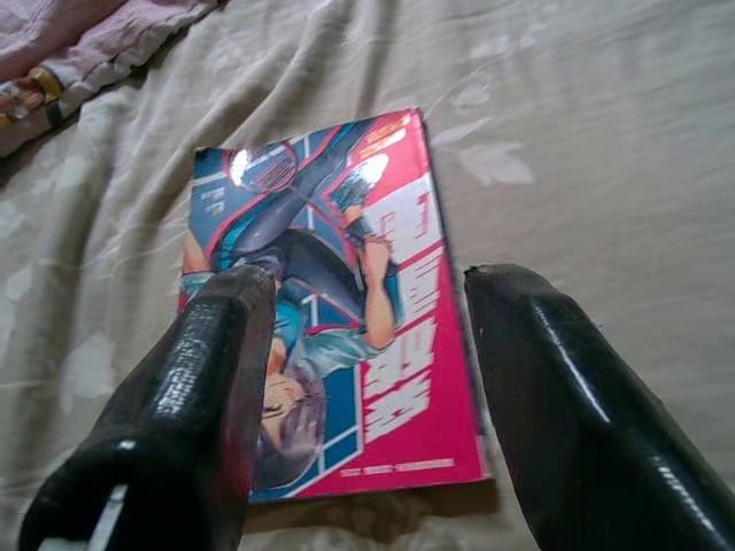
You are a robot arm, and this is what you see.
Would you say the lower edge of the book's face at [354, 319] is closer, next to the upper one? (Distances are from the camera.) yes
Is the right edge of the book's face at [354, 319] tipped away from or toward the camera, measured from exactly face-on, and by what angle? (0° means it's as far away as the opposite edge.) 17 degrees toward
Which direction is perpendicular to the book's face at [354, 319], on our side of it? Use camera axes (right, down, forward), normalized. x=-0.25, y=-0.43, z=-0.87
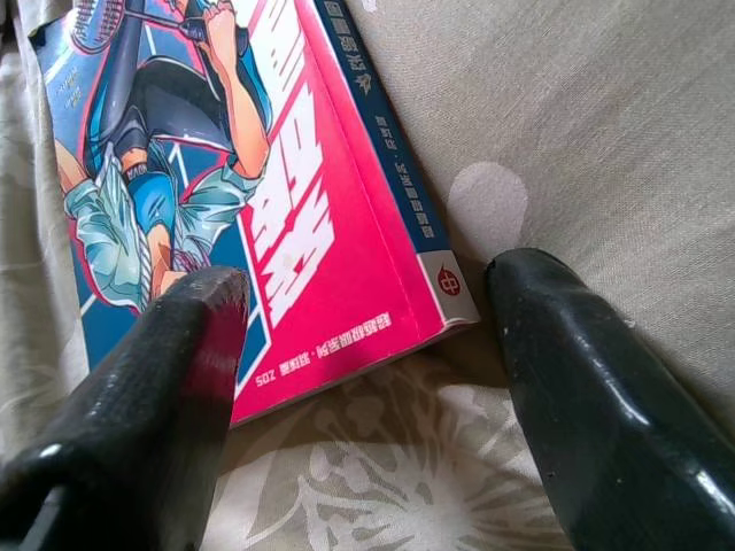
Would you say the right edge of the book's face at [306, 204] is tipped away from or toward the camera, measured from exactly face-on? toward
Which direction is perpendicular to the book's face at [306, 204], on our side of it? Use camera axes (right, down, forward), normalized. x=-0.66, y=-0.02, z=-0.76
